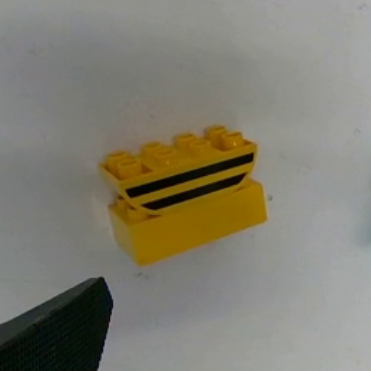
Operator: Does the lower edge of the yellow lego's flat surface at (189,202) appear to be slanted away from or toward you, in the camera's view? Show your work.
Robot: Normal (right, down, forward): [0.39, 0.24, -0.89]
Result: Away
